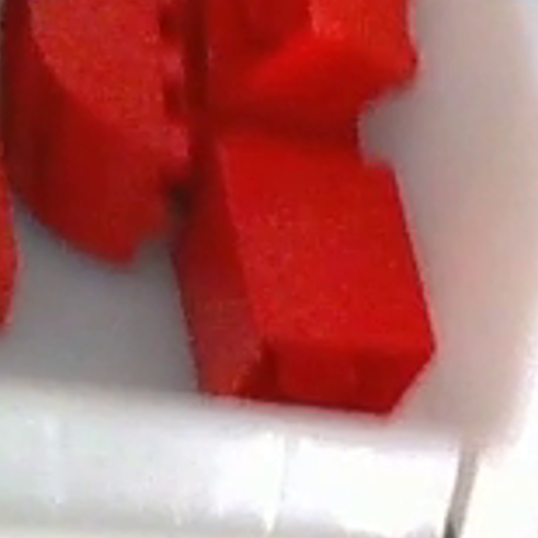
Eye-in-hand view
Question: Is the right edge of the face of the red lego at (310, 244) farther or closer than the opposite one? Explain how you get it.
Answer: Normal (right, down, forward): (0.28, -0.56, -0.78)
Result: farther

